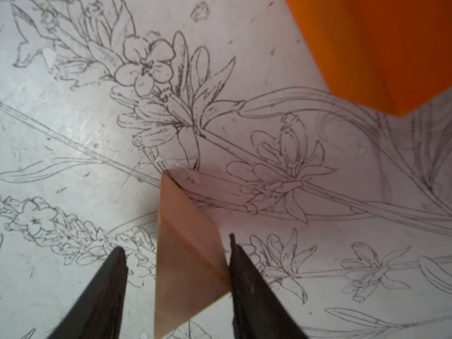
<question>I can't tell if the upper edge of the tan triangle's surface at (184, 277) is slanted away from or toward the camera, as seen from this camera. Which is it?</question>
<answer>toward</answer>
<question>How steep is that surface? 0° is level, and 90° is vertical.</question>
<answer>4°</answer>
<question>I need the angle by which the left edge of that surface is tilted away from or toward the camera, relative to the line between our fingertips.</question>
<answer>1° toward</answer>
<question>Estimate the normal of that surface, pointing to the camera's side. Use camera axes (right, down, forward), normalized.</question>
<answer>[0.21, 0.41, -0.89]</answer>
